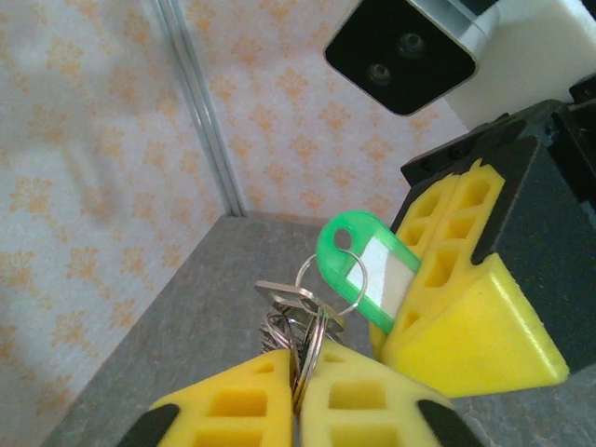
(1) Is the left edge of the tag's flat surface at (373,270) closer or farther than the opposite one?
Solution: Closer
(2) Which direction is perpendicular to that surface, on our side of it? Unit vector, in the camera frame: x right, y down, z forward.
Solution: x=0.38, y=-0.04, z=-0.92
